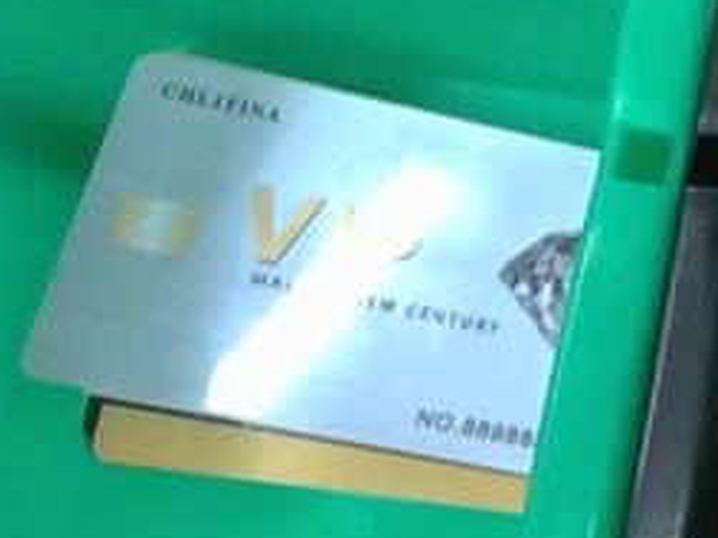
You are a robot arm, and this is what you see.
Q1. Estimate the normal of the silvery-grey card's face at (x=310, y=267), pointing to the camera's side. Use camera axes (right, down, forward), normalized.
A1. x=-0.43, y=-0.12, z=-0.90

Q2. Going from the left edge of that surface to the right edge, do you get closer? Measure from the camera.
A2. Yes

